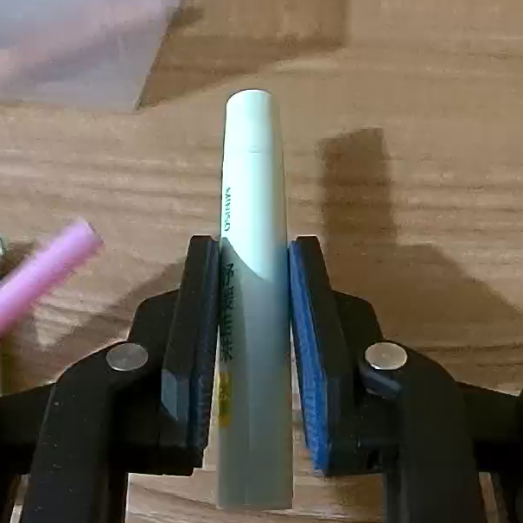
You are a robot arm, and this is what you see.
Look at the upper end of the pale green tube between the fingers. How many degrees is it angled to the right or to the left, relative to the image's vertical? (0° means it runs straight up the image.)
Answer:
left by 1 deg
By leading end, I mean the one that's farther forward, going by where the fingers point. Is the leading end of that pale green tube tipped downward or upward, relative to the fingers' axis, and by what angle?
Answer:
up by 36 deg
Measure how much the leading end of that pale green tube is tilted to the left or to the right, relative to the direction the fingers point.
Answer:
0 deg
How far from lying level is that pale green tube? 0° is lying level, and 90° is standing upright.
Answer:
3 deg
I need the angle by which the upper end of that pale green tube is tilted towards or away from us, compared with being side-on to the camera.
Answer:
away by 24 deg
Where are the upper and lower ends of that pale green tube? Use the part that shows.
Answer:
x=251, y=90 and x=256, y=509
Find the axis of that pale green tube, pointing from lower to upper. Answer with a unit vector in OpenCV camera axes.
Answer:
x=-0.02, y=-0.91, z=0.41
